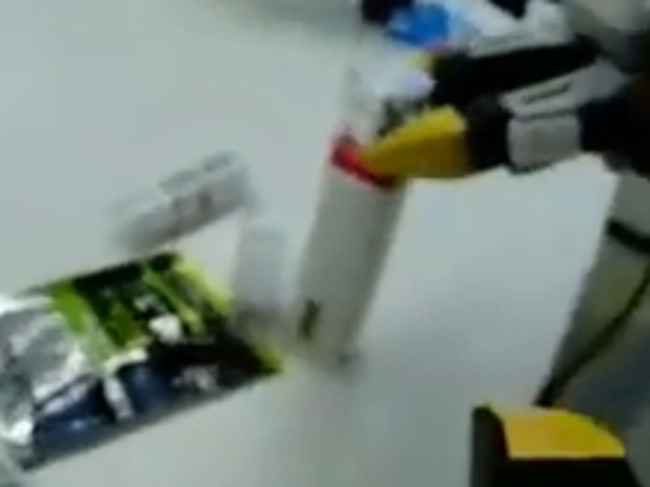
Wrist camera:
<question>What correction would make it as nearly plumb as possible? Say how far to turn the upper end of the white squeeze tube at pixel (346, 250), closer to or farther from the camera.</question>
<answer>Turn it 2 degrees closer to the camera</answer>
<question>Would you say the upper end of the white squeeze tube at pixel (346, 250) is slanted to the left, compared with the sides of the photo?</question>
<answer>No</answer>
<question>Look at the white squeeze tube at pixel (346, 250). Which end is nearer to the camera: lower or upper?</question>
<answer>Upper</answer>
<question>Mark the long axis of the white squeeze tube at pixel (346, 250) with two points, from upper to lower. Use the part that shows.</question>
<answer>(364, 137) and (322, 361)</answer>
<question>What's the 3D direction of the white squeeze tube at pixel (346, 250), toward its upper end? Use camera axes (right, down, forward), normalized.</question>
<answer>x=0.13, y=-0.85, z=-0.51</answer>
